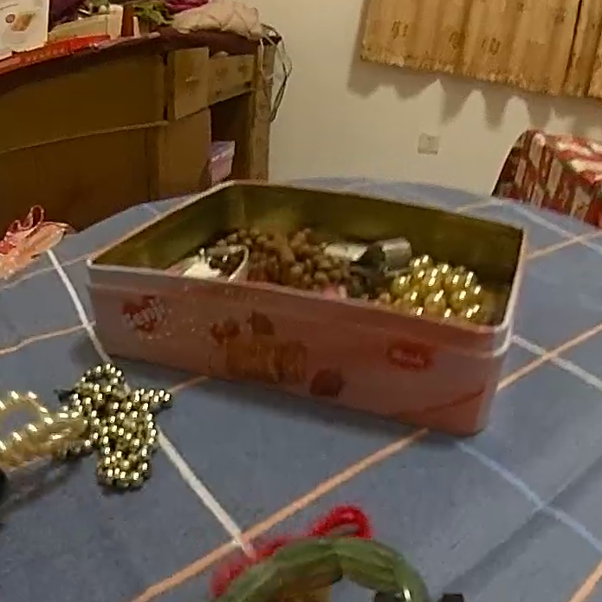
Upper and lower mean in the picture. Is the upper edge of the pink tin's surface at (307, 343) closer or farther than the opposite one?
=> Closer
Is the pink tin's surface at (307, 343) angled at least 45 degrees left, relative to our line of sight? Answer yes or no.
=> No
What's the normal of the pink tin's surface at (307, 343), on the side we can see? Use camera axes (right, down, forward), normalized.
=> x=-0.39, y=0.36, z=-0.84
